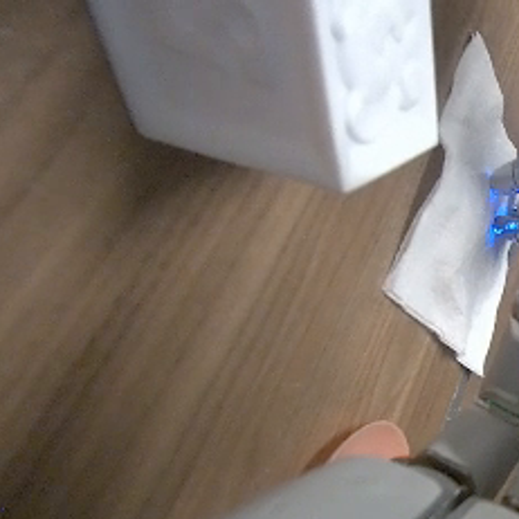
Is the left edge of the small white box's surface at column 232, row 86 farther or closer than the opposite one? Farther.
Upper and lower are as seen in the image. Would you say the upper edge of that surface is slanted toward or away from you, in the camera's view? Toward me.
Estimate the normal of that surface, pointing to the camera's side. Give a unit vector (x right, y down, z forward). (-0.59, 0.49, -0.64)
